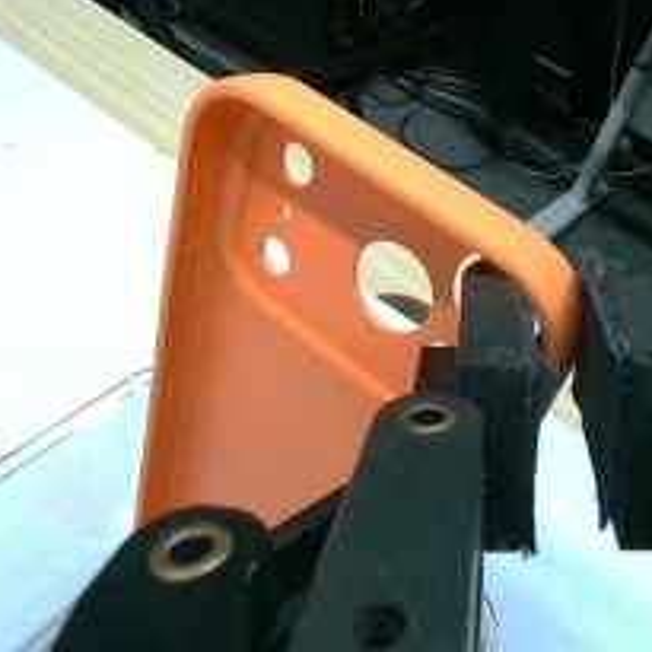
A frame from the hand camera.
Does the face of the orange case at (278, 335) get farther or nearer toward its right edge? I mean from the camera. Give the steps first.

Normal (right, down, forward): [-0.59, 0.36, -0.72]
Result: Nearer

